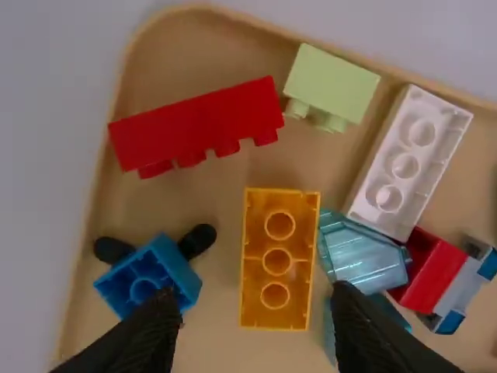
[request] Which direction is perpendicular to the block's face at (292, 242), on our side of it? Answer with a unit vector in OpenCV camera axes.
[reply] [-0.09, 0.13, -0.99]
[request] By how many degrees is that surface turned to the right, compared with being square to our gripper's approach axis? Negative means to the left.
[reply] -4
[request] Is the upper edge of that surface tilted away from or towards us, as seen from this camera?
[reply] towards
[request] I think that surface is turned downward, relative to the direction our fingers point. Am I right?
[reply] no
